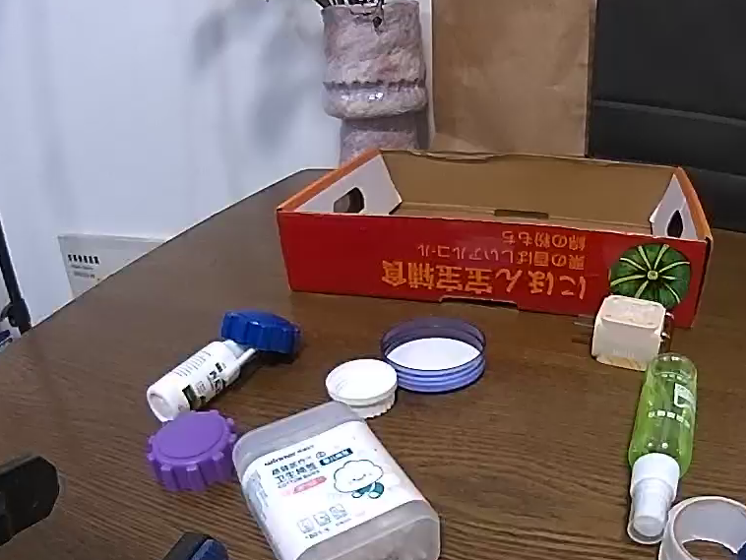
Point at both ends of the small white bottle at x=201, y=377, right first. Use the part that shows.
x=251, y=343 and x=152, y=412
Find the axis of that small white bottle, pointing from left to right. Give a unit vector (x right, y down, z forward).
(0.59, -0.38, 0.71)
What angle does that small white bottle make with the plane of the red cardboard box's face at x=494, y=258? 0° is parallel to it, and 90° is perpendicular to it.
74°
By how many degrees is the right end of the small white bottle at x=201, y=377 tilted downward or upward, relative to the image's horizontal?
35° up
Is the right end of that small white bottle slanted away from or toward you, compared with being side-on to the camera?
Away
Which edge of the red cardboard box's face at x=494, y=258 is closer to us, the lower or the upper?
Upper
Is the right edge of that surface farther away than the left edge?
Nope
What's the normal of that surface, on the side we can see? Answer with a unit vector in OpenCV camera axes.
(-0.34, 0.45, -0.82)
